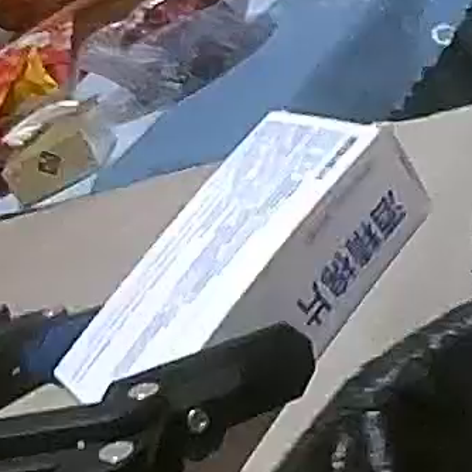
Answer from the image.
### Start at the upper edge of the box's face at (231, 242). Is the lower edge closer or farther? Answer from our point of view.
Closer.

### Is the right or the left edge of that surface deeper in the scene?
Left.

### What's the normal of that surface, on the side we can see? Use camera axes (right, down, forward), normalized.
[-0.57, -0.66, -0.49]

